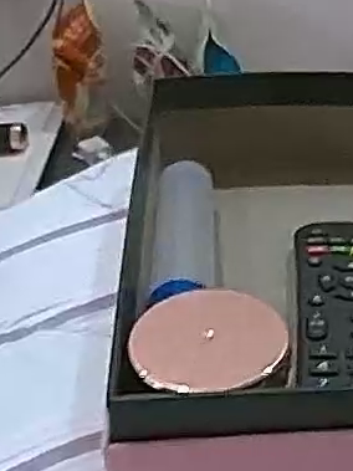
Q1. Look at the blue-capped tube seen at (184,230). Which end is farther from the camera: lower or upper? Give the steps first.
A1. Ends: upper (187,160); lower (182,299)
Axis, lower to upper (right, down, forward): x=0.02, y=-0.55, z=0.84
Result: upper

